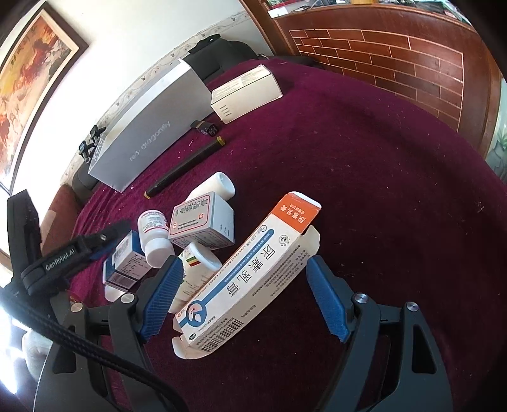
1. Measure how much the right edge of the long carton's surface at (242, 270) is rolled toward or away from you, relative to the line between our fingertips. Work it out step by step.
Normal (right, down, forward): [-0.42, -0.54, -0.73]
Line between the fingertips: [1.00, 0.00, 0.05]
Result: 27° toward
